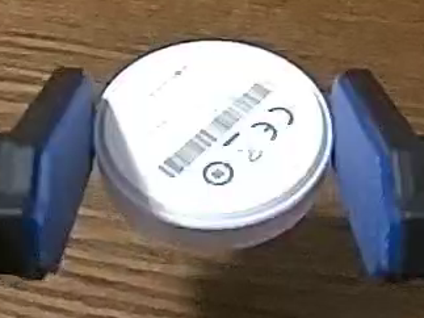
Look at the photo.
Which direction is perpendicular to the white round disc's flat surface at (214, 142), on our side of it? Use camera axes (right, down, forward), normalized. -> [0.01, -0.65, -0.76]
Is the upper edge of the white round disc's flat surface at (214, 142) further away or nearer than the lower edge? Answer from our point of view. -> Further away.
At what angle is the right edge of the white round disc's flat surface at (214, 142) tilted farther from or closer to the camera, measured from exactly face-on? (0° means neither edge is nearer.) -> Farther by 1°.
